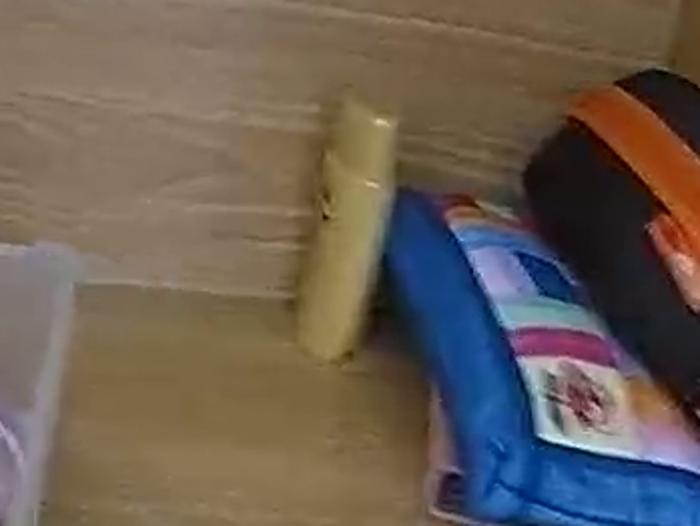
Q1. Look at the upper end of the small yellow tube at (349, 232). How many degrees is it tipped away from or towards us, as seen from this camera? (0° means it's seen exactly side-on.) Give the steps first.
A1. Ends: upper (370, 99); lower (323, 363)
Axis, lower to upper (right, down, forward): (0.18, -0.90, -0.39)
Result: 22° towards us

